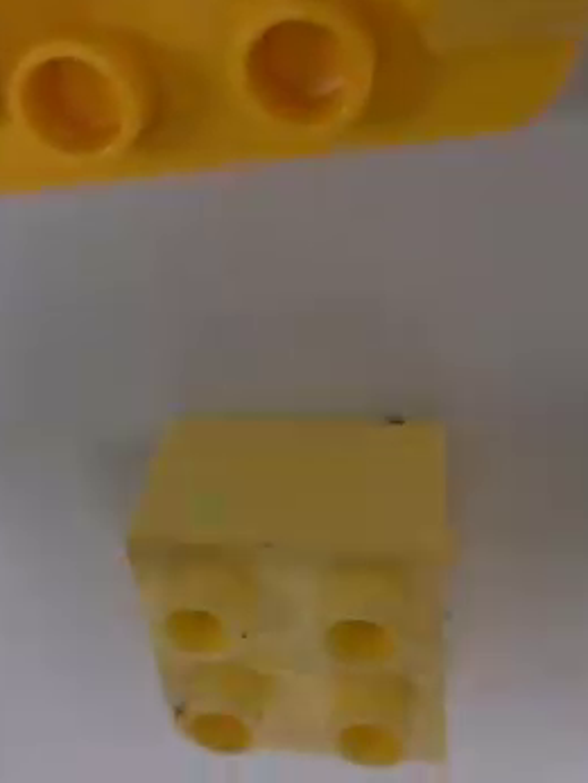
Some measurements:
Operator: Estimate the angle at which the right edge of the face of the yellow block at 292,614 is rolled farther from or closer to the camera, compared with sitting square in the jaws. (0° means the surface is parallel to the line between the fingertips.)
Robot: Closer by 7°
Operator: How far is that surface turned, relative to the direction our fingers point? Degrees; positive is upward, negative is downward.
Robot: 0
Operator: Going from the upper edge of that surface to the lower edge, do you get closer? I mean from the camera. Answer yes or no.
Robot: No
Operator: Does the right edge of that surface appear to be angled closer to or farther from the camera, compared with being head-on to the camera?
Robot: Closer
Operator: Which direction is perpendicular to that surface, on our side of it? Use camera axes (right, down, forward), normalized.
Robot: (-0.13, 0.57, -0.81)
